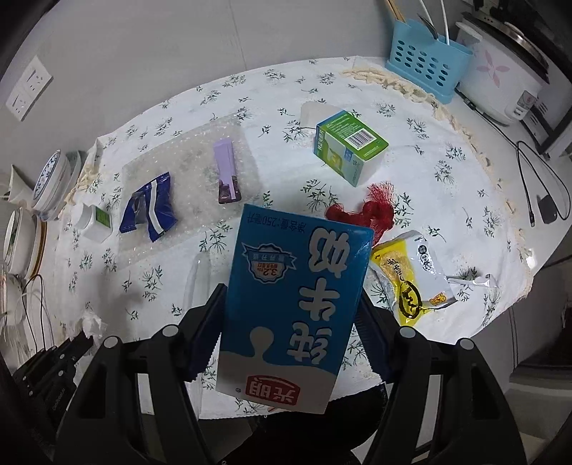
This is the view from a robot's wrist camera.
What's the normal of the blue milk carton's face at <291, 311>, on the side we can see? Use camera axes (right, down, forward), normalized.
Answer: [-0.08, -0.08, -0.99]
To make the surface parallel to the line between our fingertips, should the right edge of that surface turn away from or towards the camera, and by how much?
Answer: Turn it away from the camera by 3°.
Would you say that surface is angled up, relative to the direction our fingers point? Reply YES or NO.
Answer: YES
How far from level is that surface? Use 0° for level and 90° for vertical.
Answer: 15°.
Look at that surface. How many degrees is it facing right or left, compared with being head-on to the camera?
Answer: Left by 3°.
